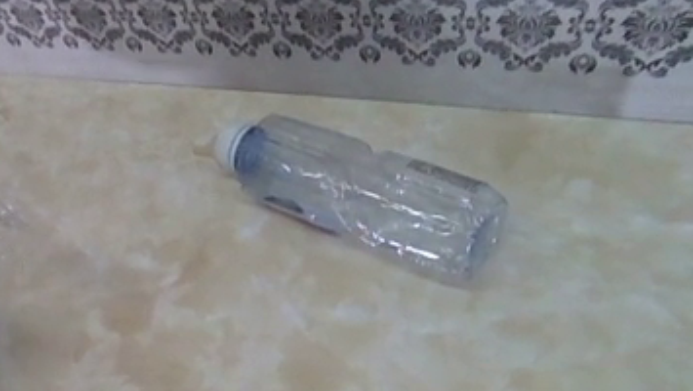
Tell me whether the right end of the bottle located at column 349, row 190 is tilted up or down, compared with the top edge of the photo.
Down
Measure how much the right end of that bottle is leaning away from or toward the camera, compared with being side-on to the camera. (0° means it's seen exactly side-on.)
22° toward
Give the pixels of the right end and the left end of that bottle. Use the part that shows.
column 492, row 249 and column 218, row 137
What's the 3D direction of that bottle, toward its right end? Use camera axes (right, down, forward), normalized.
x=0.85, y=0.38, z=-0.36
